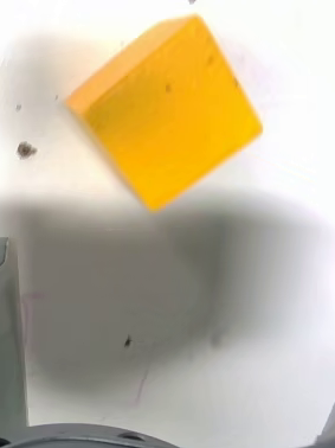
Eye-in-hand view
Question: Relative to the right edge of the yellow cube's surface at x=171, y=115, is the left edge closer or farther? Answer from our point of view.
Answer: Closer.

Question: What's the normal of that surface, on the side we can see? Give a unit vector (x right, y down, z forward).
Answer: x=0.32, y=0.33, z=-0.89

